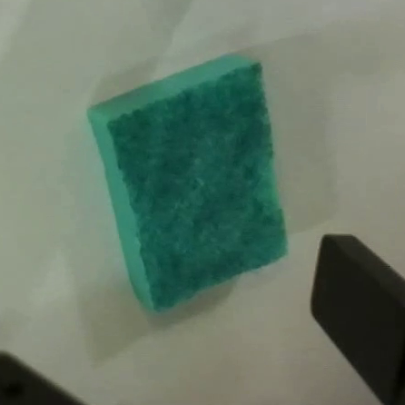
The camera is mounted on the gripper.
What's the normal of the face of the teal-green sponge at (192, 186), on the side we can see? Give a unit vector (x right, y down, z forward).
x=0.49, y=0.34, z=-0.80
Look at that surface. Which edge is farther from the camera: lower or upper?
lower
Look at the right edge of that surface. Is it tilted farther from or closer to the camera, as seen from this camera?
farther
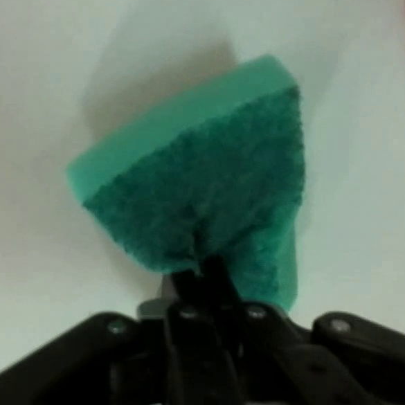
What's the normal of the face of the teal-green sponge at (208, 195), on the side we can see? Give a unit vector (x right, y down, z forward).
x=0.34, y=0.42, z=-0.84
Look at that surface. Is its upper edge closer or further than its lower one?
closer
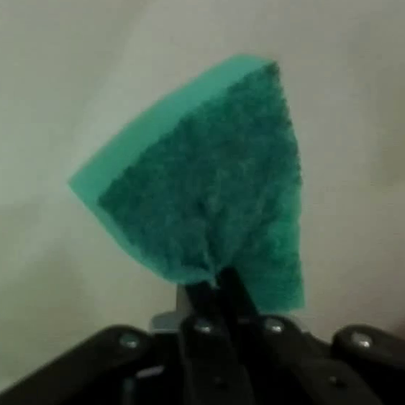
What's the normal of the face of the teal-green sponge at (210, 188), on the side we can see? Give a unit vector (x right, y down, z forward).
x=0.44, y=0.38, z=-0.81
